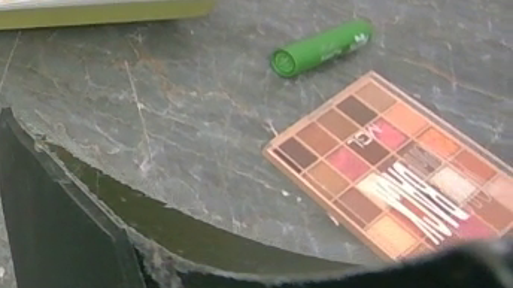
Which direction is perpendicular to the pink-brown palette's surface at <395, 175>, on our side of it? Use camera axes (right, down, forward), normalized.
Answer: x=0.39, y=-0.54, z=-0.74
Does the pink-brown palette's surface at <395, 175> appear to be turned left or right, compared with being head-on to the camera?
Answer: Right
